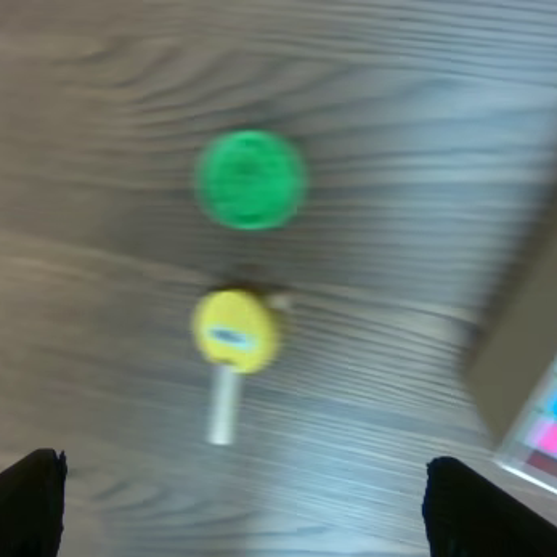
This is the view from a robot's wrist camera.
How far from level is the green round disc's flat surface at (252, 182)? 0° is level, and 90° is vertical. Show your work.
Normal (right, down, forward): [-0.10, 0.23, -0.97]
Up: [-0.11, 0.24, -0.97]
Result: 1 deg

